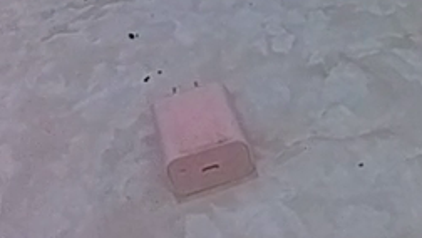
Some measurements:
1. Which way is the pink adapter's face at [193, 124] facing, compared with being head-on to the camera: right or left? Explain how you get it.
Normal (right, down, forward): x=-0.19, y=-0.67, z=-0.72
Result: left
